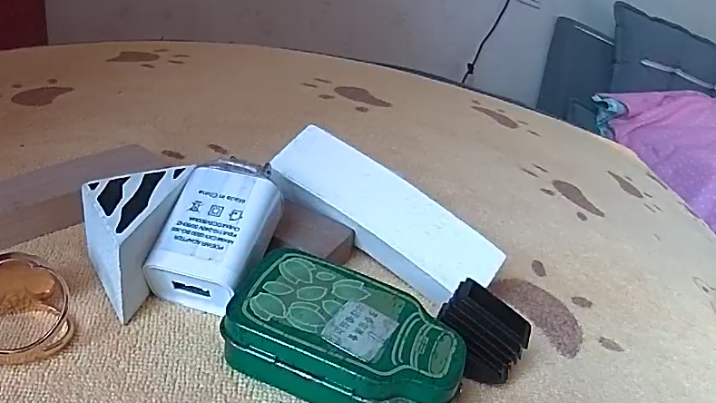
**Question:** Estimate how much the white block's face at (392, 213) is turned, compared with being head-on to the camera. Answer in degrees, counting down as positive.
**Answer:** -33

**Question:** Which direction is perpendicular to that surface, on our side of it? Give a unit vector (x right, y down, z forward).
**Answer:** (0.13, -0.55, -0.82)

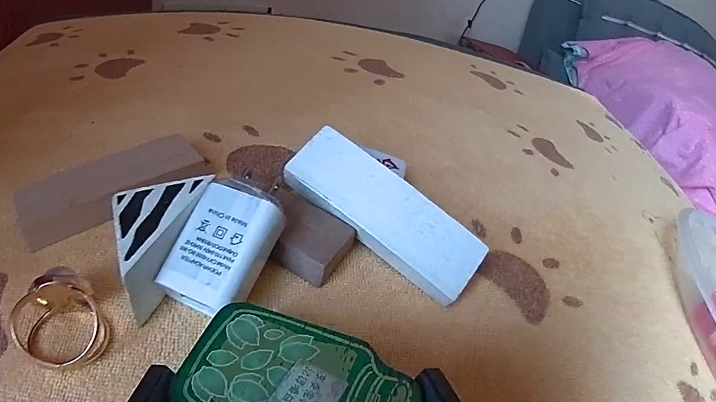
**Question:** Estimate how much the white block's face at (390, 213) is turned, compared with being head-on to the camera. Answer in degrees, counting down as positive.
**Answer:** -21

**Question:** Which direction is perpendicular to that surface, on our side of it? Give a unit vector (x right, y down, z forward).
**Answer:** (0.11, -0.37, -0.92)

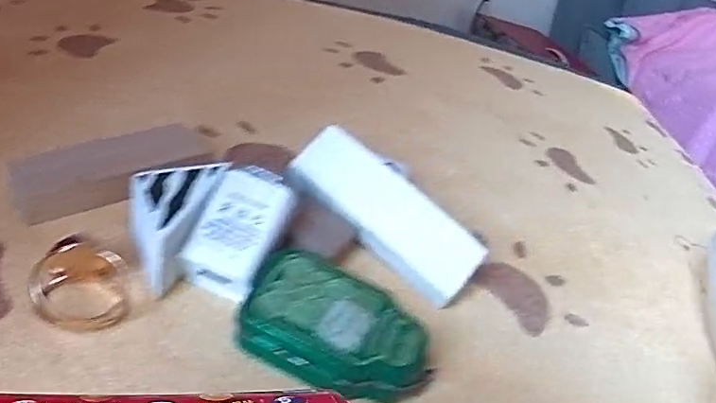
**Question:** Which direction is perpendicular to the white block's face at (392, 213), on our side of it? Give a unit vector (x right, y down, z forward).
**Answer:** (0.14, -0.42, -0.90)

